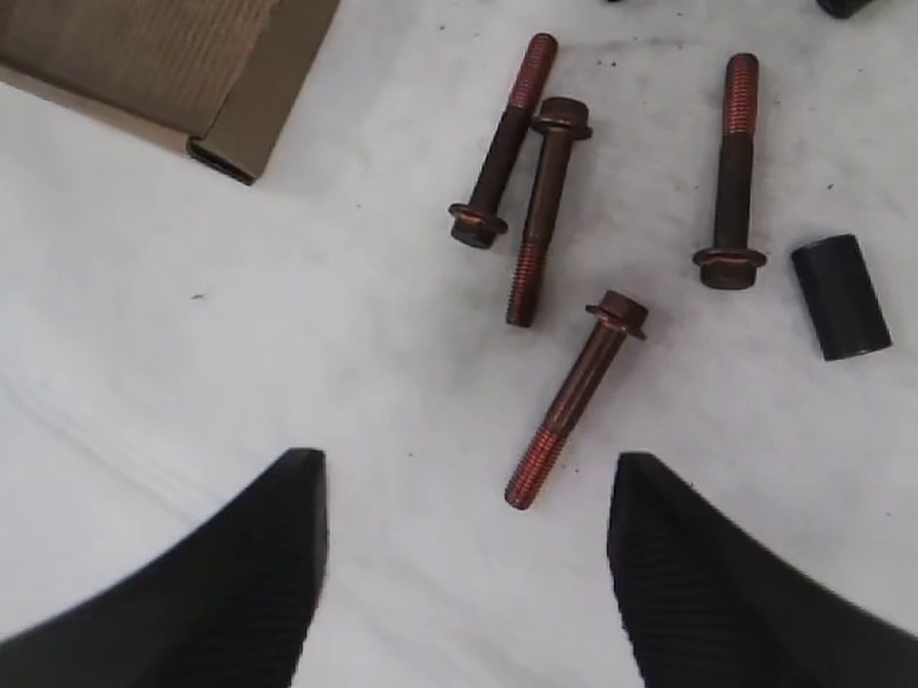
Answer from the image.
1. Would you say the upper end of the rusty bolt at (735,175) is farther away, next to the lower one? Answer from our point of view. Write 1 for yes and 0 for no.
1
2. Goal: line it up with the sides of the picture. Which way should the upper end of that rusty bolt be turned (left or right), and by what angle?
turn it 5° left
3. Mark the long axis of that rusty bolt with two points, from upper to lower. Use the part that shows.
(745,53) and (725,289)
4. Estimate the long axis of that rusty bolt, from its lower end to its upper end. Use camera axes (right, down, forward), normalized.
(0.14, -0.98, 0.13)
